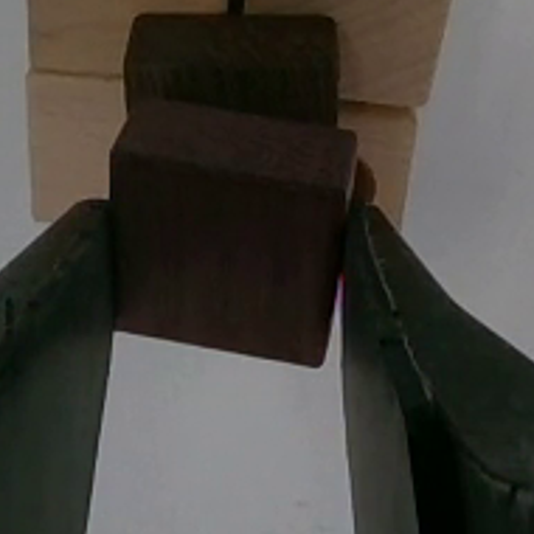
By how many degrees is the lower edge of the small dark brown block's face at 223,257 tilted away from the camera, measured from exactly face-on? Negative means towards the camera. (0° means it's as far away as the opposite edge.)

37

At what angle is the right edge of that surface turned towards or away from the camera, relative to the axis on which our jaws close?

9° towards

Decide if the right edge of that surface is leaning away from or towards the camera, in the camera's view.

Towards

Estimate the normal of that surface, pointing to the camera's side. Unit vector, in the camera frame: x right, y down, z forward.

(-0.17, 0.60, -0.78)

